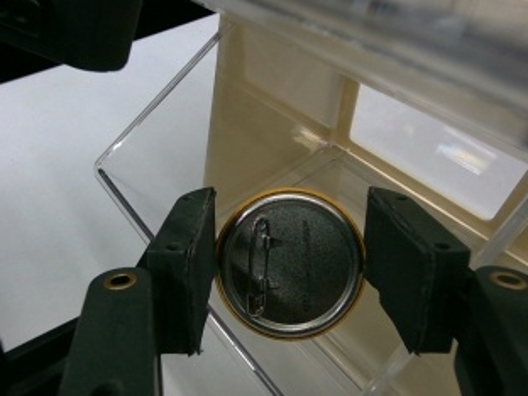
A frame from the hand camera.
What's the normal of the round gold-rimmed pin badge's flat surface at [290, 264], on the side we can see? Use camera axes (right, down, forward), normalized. (-0.06, -0.02, -1.00)
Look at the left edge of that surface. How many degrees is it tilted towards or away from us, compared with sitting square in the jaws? Away by 4°.
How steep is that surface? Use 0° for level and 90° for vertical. 42°.
